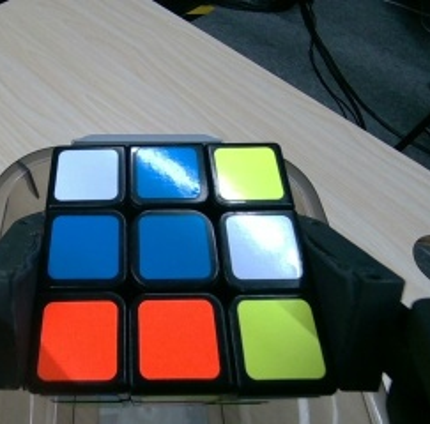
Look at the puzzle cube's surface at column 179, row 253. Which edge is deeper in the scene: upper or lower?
Upper

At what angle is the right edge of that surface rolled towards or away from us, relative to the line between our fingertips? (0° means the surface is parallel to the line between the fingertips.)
Towards by 2 degrees

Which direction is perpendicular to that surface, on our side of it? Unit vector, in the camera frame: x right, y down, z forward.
[0.16, -0.51, -0.84]

